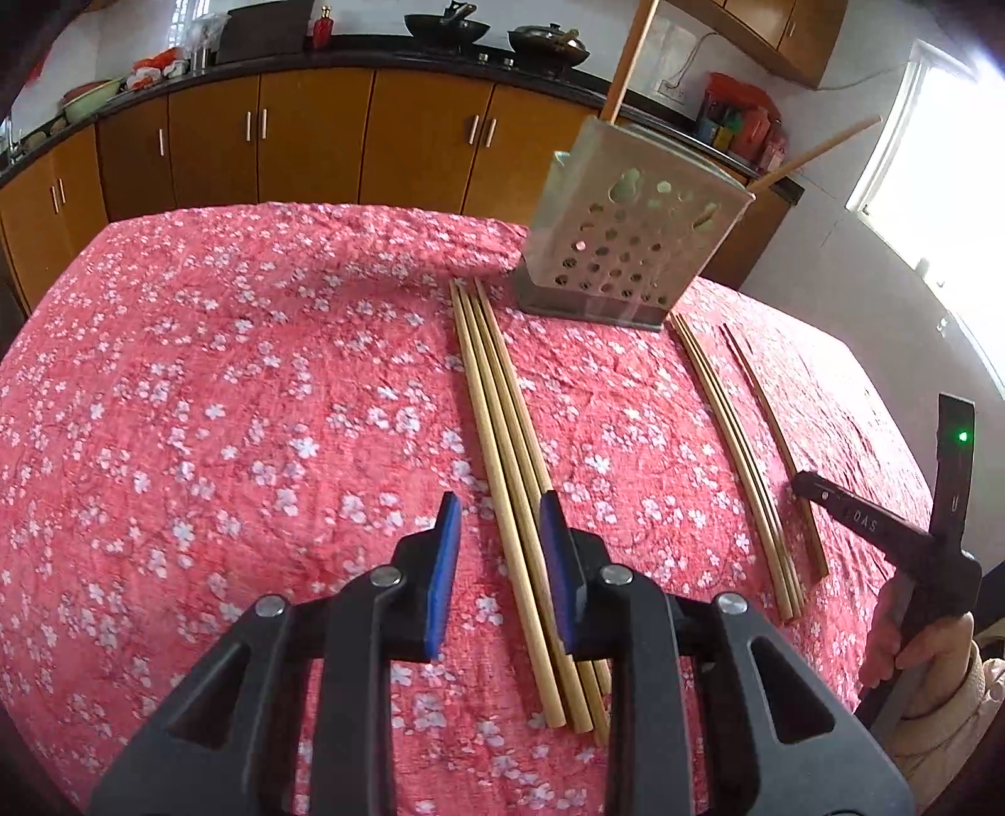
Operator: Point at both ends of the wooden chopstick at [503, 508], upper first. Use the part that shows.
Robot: [453, 283] and [557, 727]
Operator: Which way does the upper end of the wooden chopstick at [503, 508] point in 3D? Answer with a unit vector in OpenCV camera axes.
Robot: [-0.21, -0.80, 0.56]
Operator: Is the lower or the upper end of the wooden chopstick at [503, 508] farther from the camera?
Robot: upper
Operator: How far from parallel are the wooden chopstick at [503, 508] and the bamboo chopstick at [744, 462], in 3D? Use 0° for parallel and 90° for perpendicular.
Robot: 9°
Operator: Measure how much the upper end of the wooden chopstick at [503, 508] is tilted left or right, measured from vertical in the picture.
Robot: 13° left
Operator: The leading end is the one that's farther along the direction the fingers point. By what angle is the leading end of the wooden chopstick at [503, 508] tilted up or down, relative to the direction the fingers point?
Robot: 40° up
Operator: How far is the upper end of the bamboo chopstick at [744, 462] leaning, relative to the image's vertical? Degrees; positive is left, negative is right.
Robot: 21
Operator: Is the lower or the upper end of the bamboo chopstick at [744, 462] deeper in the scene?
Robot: upper
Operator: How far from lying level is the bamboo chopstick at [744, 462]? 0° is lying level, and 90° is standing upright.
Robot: 0°
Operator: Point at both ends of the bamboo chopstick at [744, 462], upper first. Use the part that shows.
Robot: [673, 313] and [790, 619]
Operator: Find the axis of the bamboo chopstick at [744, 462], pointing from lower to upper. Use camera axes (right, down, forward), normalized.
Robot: [-0.06, -0.79, 0.61]
